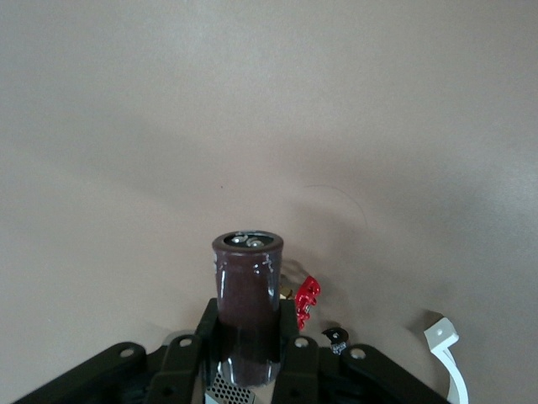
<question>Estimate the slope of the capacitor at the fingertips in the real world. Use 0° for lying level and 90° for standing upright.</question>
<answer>5°.</answer>
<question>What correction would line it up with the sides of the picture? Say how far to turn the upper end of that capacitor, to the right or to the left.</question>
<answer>Turn it right by 3°.</answer>
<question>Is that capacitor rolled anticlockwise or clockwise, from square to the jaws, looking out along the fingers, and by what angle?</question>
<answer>Anticlockwise by 1°.</answer>
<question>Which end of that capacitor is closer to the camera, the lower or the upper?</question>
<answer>Upper.</answer>
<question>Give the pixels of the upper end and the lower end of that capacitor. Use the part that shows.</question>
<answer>(x=242, y=231) and (x=252, y=387)</answer>
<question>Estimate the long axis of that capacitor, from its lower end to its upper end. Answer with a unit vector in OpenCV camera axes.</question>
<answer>(-0.04, -0.99, -0.15)</answer>
